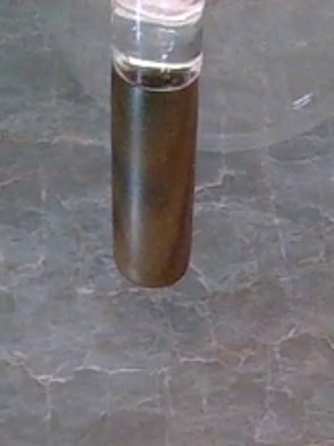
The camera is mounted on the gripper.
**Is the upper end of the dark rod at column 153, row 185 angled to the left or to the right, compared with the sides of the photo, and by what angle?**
3° right

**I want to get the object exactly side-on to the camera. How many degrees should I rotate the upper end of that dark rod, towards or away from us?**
turn it 36° away from us

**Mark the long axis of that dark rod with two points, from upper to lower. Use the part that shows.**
column 158, row 76 and column 148, row 287

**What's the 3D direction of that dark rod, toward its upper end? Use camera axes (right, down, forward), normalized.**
[0.07, -0.79, -0.61]

